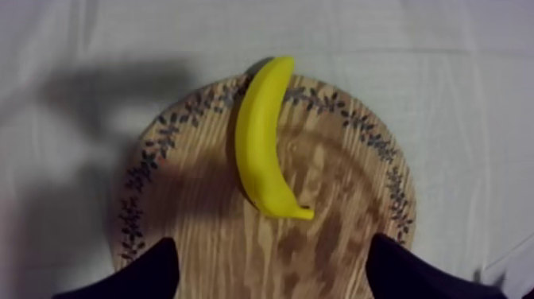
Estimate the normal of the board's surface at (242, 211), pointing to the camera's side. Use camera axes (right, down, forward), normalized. (0.18, 0.04, -0.98)
